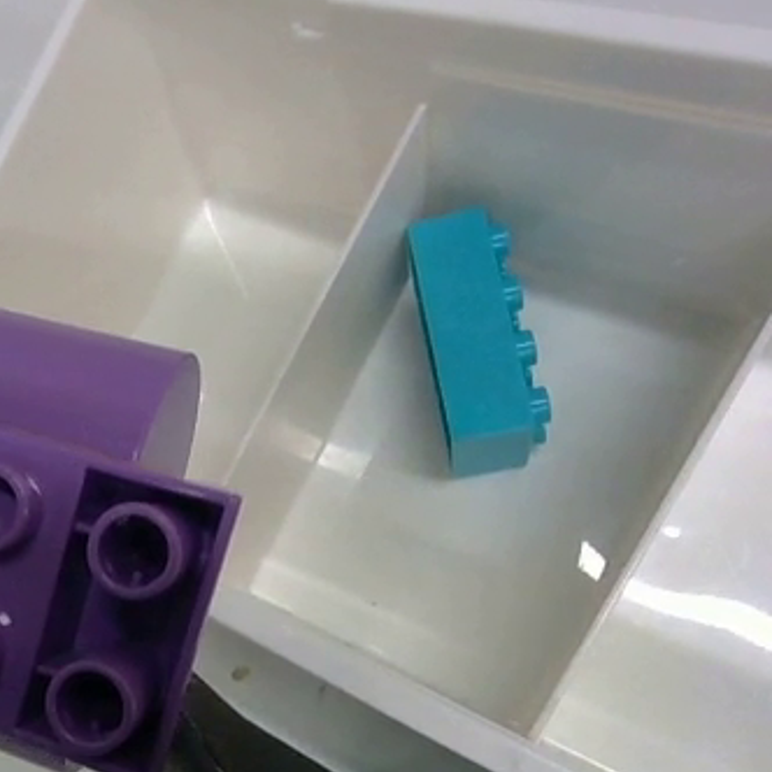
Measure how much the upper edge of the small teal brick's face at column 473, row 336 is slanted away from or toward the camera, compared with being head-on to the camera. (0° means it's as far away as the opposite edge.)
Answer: 25° away from the camera.
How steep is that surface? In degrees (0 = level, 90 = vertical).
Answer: 3°.
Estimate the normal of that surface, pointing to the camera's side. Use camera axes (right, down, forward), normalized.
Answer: (-0.07, -0.37, -0.92)
